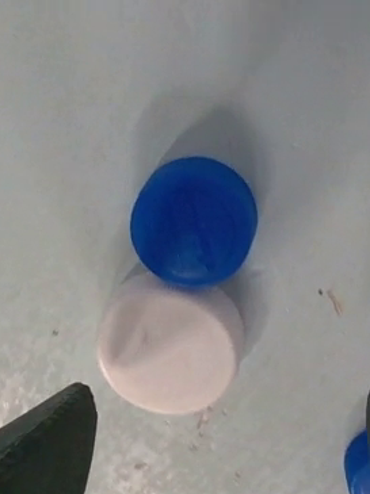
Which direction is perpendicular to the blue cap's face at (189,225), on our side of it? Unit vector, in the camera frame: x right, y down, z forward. (-0.11, 0.28, -0.95)
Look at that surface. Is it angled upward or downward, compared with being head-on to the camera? down
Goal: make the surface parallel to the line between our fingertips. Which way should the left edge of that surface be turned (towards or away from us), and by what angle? turn it towards us by 2°
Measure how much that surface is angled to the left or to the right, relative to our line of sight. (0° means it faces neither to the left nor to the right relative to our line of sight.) left by 6°
